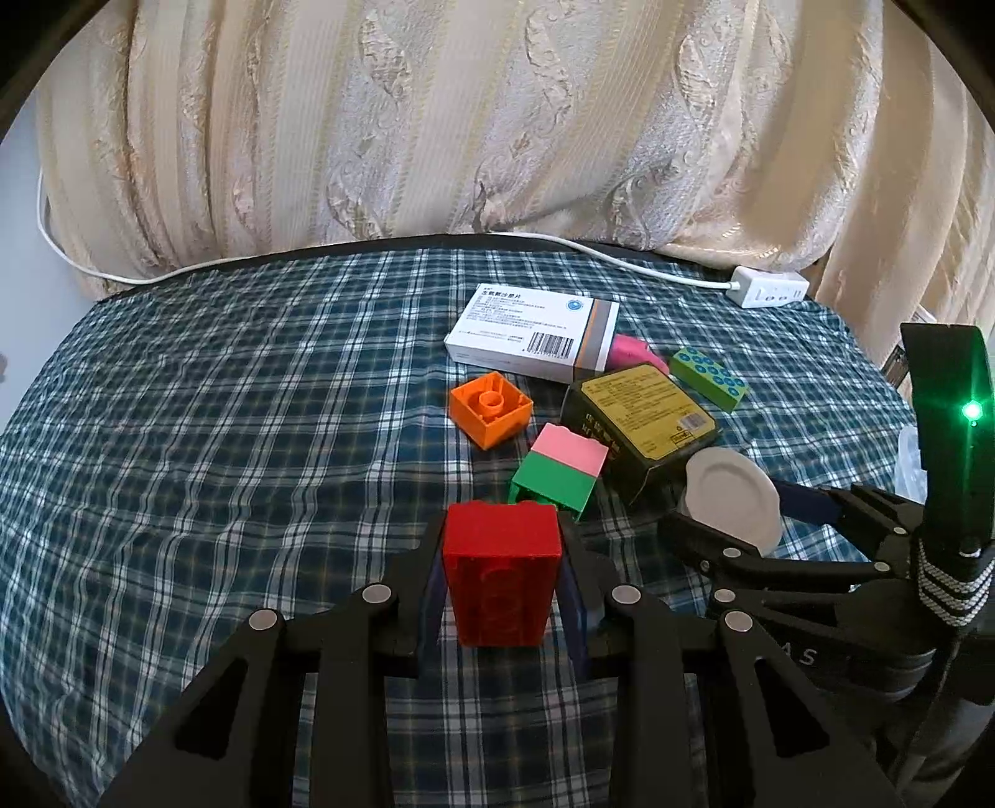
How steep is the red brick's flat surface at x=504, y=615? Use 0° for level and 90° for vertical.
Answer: 77 deg
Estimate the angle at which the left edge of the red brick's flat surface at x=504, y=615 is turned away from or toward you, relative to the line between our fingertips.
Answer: 1 deg away
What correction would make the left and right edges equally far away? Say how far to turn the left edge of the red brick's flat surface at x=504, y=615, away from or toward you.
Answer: Turn it 1 deg away from me
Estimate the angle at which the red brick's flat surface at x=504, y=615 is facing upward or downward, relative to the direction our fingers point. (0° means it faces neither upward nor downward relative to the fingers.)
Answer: 18 deg down
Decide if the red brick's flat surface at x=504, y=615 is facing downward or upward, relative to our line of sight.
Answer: Down
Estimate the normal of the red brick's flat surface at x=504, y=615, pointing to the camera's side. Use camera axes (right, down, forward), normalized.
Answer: x=-0.01, y=0.51, z=-0.86
